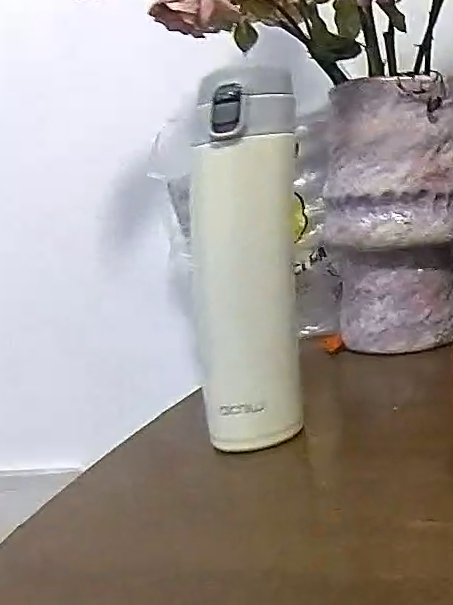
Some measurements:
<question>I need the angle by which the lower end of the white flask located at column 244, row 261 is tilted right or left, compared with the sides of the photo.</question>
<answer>1° left</answer>
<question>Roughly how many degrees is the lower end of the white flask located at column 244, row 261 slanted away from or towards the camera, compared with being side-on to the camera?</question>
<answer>8° away</answer>
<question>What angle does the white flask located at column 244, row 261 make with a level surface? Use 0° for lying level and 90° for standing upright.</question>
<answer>86°</answer>
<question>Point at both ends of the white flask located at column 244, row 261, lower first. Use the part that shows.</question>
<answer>column 251, row 452 and column 257, row 71</answer>
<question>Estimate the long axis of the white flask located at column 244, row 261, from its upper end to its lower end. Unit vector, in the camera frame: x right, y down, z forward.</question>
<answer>x=0.07, y=0.98, z=0.18</answer>
